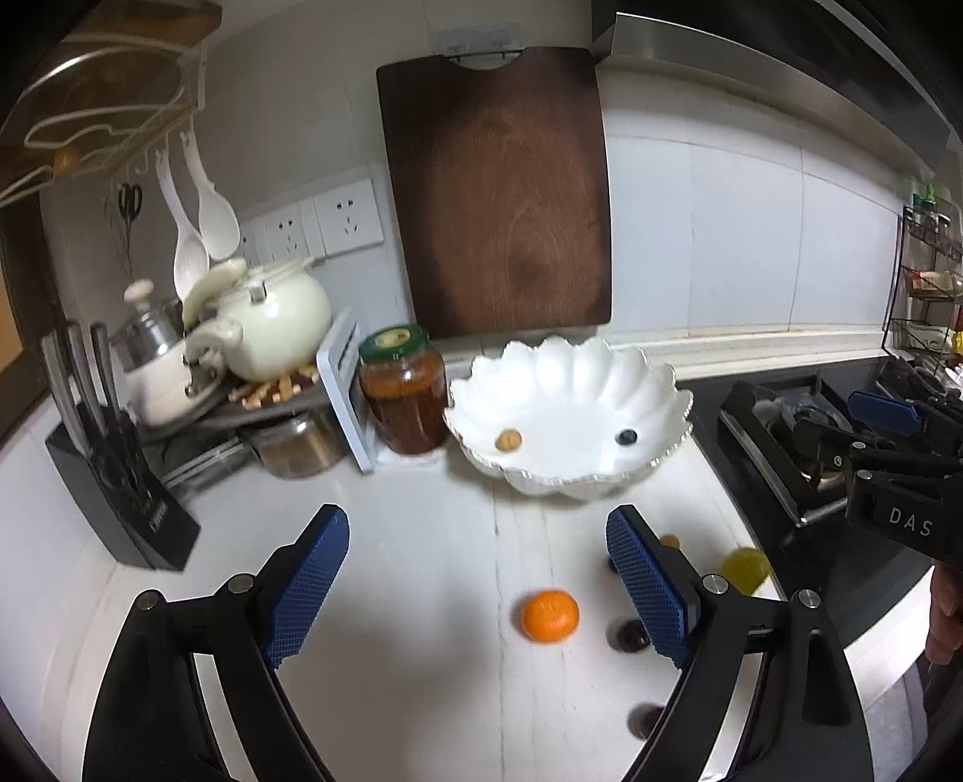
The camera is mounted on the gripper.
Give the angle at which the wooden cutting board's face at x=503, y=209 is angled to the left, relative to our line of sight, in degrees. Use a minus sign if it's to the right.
-3
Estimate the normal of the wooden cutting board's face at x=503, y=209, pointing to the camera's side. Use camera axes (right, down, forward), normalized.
x=0.00, y=0.52, z=-0.86
